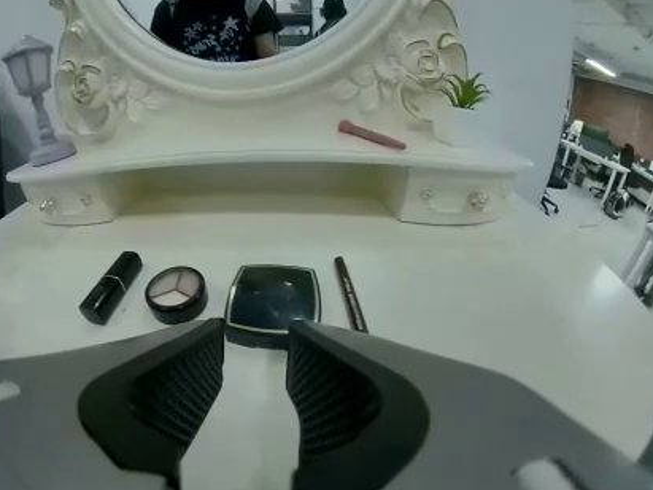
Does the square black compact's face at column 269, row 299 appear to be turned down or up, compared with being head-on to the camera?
Up
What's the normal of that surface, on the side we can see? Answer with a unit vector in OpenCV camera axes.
(0.11, -0.79, -0.61)
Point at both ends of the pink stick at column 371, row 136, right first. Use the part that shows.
column 405, row 149 and column 338, row 124
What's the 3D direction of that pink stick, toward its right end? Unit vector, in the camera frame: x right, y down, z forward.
(0.47, 0.58, -0.66)
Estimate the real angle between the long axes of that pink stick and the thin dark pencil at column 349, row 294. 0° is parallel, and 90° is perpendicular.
17°
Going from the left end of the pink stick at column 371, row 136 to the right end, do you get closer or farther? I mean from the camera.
Closer
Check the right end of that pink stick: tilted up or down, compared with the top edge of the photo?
Down
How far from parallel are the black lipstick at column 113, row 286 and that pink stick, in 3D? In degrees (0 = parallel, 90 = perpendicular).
21°
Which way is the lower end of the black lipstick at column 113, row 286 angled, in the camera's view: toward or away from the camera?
Toward
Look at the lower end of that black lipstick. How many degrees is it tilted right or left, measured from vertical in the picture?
Left by 36°
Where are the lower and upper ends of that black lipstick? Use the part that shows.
column 88, row 321 and column 137, row 254
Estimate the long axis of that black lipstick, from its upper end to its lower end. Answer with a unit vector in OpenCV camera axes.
(0.12, 0.61, -0.78)
